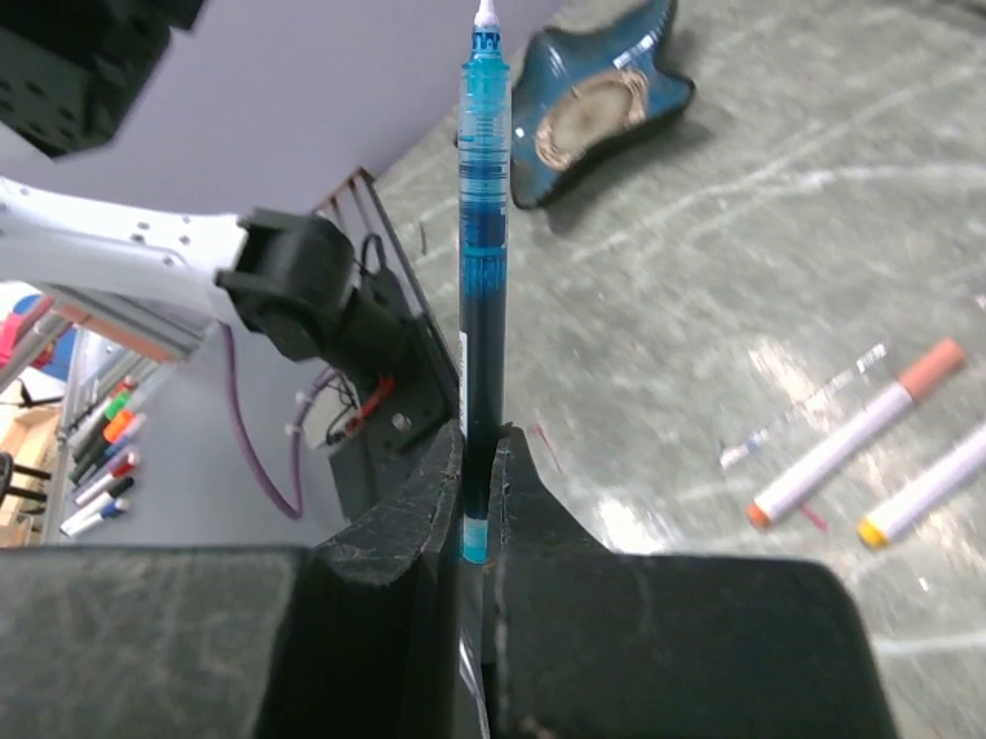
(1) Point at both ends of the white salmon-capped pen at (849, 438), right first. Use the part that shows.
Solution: (958, 345) and (751, 522)
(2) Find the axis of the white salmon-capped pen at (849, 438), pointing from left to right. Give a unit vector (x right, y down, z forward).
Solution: x=0.72, y=-0.68, z=-0.14
